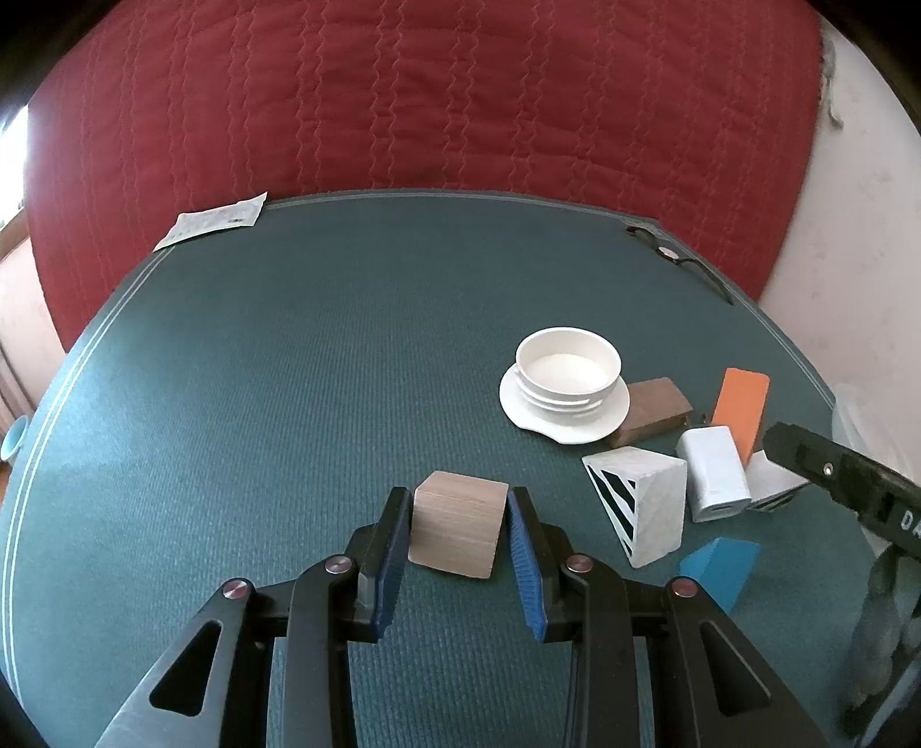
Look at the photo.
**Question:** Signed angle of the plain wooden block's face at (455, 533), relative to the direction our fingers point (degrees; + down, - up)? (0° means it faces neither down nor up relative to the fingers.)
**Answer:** -12

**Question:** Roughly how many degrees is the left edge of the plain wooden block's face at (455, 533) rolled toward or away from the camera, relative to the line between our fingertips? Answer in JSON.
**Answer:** {"direction": "away", "degrees": 11}

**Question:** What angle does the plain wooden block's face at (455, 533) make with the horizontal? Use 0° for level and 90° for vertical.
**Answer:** 47°

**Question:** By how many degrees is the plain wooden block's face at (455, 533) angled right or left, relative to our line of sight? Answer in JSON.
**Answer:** {"direction": "left", "degrees": 12}

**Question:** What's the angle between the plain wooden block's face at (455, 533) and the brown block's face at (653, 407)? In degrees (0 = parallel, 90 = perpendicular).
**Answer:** 46°

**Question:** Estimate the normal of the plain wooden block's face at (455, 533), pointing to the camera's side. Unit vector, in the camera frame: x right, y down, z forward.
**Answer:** x=-0.19, y=-0.03, z=-0.98

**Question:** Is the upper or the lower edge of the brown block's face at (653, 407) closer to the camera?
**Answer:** lower

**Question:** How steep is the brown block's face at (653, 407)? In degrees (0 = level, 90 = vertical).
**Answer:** 2°

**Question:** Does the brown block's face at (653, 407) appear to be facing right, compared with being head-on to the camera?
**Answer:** yes

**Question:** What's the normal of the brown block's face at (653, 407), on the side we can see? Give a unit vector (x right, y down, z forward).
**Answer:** x=0.11, y=-0.70, z=-0.71

